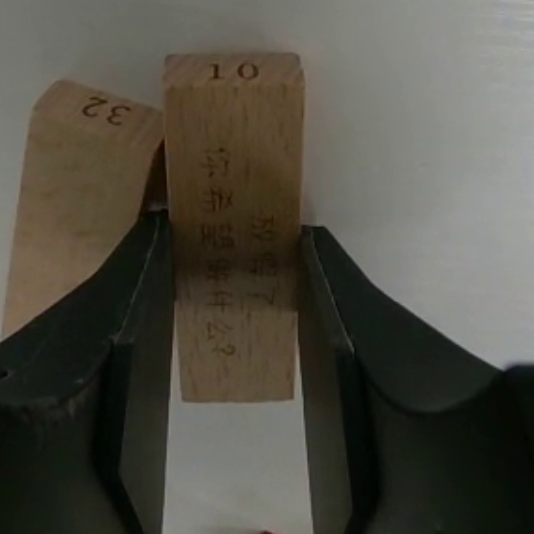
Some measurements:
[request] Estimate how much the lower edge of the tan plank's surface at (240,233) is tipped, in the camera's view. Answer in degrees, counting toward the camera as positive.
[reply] -34
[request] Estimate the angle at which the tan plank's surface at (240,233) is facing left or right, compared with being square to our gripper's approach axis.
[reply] 2 degrees left
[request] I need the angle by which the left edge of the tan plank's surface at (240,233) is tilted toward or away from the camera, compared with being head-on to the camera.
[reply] 2 degrees away
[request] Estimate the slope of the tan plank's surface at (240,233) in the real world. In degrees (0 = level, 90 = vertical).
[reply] 10 degrees
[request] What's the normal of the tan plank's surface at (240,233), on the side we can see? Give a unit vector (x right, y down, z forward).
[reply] [0.01, 0.59, -0.81]
